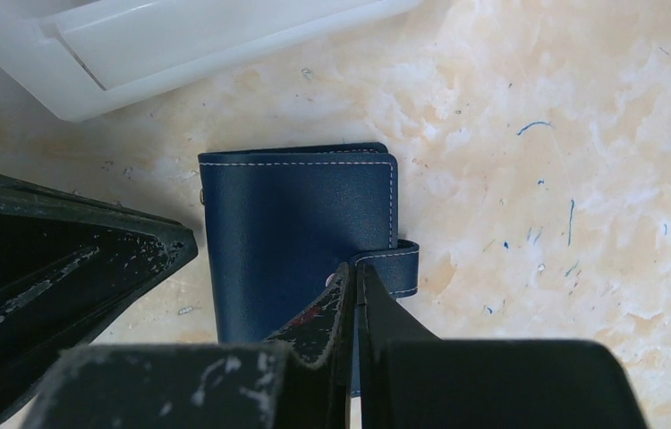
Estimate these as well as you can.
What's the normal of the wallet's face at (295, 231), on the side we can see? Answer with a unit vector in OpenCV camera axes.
x=0.14, y=0.22, z=-0.97
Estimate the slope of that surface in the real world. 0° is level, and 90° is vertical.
4°
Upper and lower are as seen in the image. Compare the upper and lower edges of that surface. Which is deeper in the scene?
lower
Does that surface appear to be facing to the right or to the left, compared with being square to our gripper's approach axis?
right
